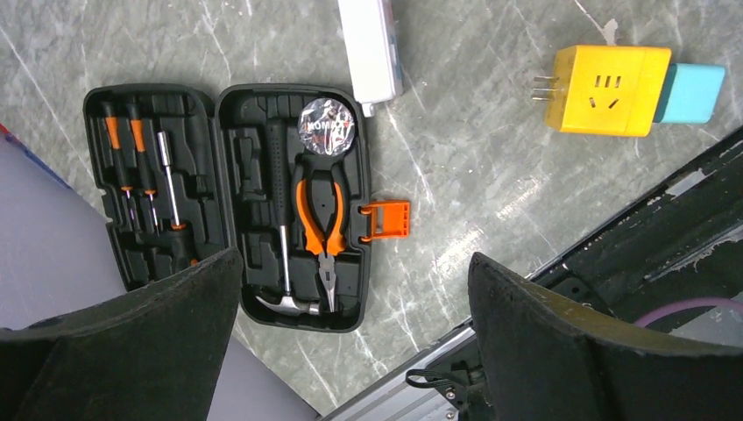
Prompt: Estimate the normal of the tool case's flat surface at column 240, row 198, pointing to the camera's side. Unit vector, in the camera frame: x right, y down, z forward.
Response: (-0.20, 0.33, -0.92)

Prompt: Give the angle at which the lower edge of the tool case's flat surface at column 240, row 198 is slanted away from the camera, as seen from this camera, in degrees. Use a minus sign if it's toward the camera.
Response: 21

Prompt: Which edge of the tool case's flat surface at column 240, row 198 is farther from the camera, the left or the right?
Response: Left.

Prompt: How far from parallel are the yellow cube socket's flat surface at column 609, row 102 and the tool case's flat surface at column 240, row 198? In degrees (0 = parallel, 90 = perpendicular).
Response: 1 degree.

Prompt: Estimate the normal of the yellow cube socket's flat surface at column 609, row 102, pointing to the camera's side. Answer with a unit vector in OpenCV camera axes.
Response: (-0.22, 0.32, -0.92)

